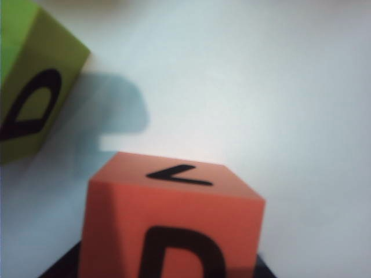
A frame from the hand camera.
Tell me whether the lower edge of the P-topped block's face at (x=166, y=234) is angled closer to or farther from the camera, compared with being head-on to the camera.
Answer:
farther from the camera
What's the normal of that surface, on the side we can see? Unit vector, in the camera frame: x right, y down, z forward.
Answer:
(0.12, 0.10, -0.99)
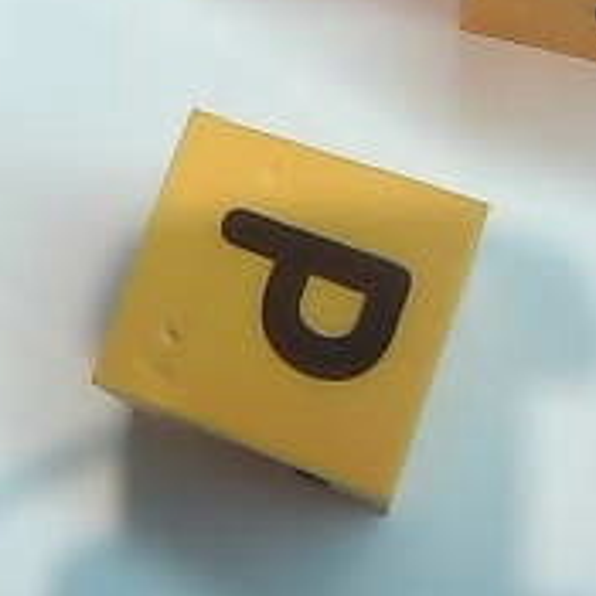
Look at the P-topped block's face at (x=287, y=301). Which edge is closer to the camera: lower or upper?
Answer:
the lower edge
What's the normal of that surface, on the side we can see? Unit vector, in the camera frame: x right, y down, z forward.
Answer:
(-0.04, -0.16, -0.99)
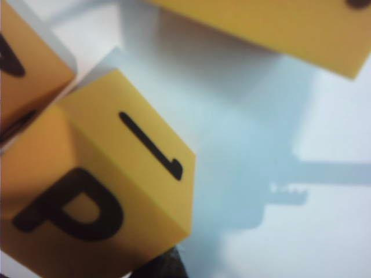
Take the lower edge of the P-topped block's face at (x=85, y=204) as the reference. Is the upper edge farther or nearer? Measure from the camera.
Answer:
nearer
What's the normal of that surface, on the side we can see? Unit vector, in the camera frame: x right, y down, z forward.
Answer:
(-0.04, 0.36, -0.93)
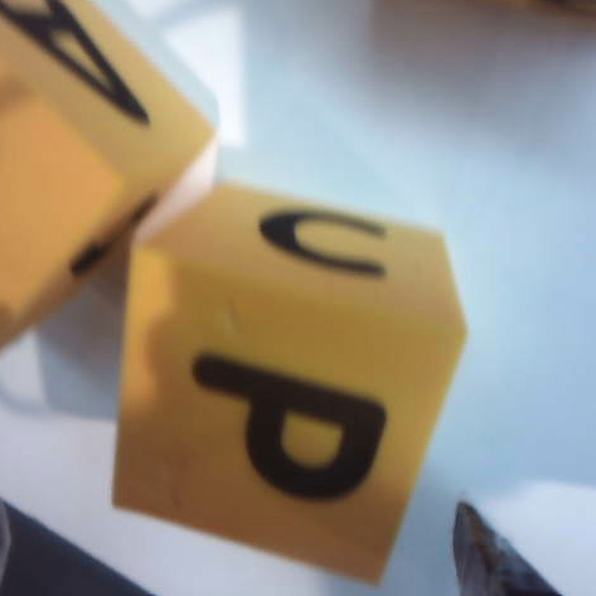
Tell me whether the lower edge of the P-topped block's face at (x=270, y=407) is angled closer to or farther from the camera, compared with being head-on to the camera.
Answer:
farther from the camera
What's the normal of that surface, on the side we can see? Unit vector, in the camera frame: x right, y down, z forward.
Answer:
(-0.15, 0.36, -0.92)
